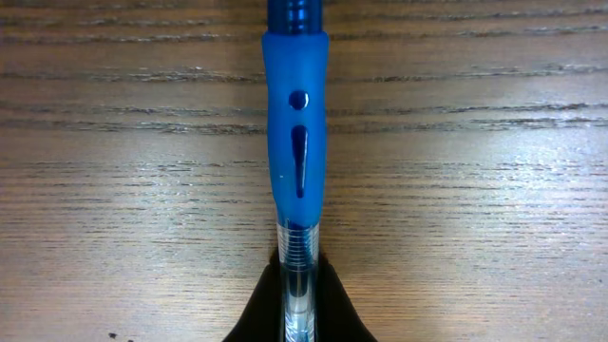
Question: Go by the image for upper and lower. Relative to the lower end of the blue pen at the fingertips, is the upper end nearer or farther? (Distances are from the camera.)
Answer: Nearer.

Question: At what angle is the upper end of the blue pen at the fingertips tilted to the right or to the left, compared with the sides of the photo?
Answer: 1° left.

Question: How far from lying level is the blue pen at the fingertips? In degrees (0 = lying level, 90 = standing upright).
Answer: 7°.

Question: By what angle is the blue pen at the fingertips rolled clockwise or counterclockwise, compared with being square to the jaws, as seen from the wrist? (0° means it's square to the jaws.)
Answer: 1° CCW.

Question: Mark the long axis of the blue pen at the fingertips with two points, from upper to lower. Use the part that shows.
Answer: x=294, y=0 and x=300, y=341

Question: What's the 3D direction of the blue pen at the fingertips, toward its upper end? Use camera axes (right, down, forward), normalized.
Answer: x=-0.01, y=-0.88, z=-0.48

